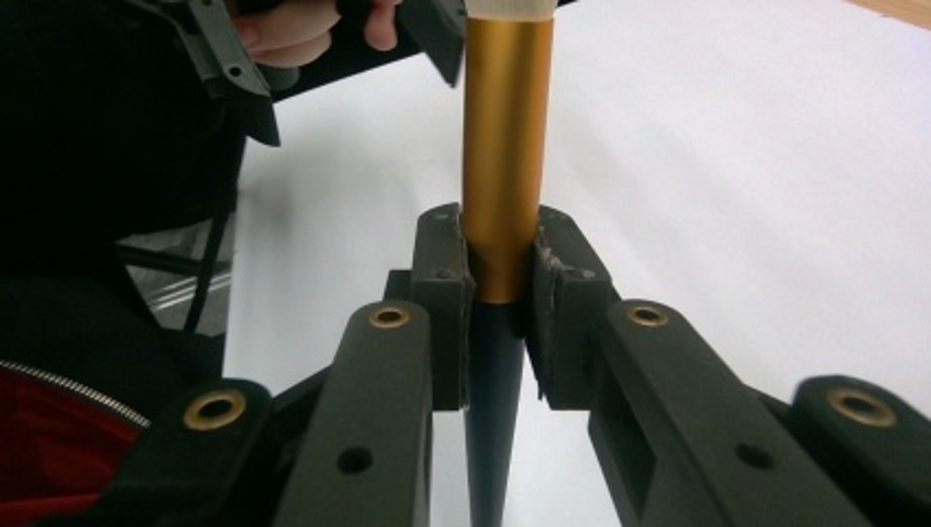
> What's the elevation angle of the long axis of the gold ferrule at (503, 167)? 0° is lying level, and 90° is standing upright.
64 deg
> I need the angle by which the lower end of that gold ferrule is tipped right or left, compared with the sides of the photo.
Left by 2 deg
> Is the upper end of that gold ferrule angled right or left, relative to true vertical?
Right
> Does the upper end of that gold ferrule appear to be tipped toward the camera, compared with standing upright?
Nope
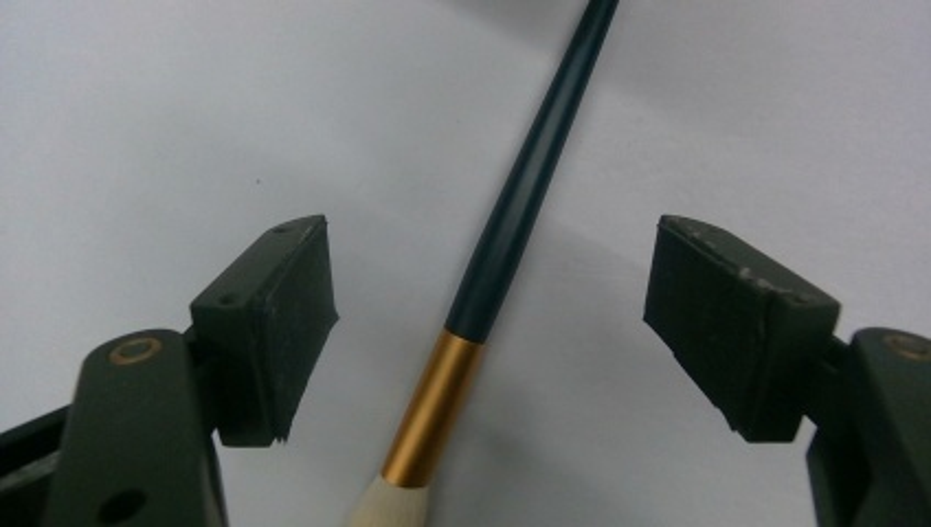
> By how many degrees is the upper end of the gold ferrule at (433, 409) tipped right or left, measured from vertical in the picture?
Right by 23 deg
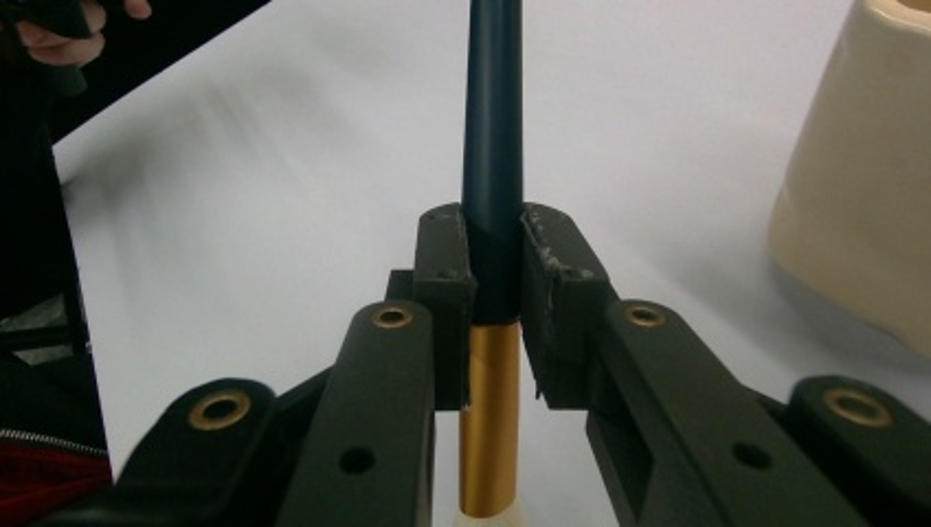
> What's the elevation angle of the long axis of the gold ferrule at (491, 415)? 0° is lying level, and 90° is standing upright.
35 deg
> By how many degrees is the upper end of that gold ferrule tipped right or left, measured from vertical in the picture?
Right by 4 deg
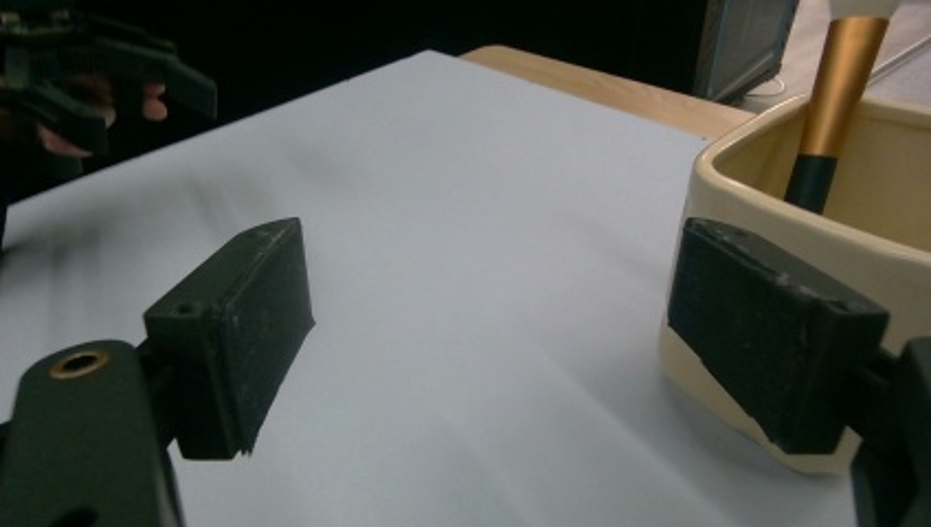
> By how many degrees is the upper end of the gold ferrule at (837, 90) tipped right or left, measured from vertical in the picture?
Right by 20 deg
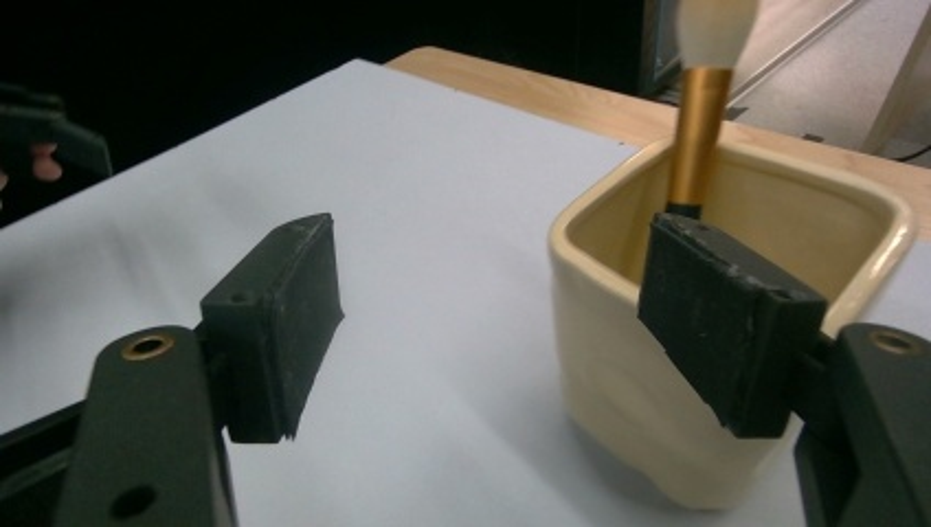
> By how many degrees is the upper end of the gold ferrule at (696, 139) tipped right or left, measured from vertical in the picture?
Right by 11 deg
